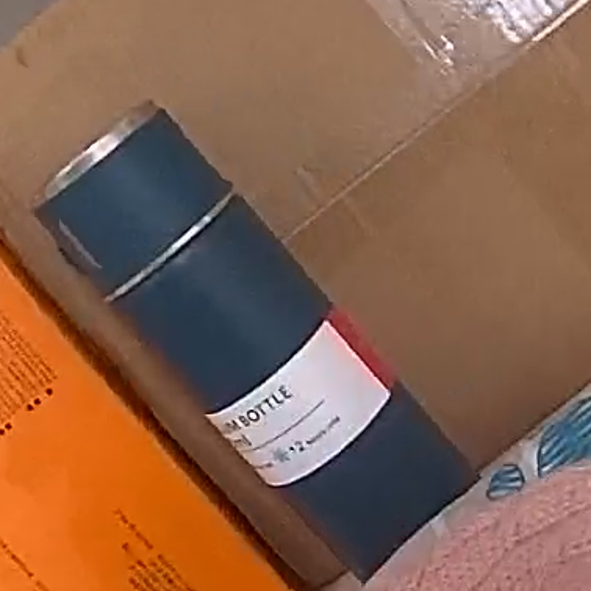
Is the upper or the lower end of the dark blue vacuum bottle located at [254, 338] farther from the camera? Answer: Lower.
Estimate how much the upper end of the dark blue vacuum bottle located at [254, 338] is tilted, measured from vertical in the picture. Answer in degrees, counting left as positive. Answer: 40
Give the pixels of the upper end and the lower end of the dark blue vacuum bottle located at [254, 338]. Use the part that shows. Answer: [93, 142] and [418, 532]
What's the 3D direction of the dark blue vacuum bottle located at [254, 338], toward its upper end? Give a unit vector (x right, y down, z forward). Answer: [-0.62, -0.76, -0.18]
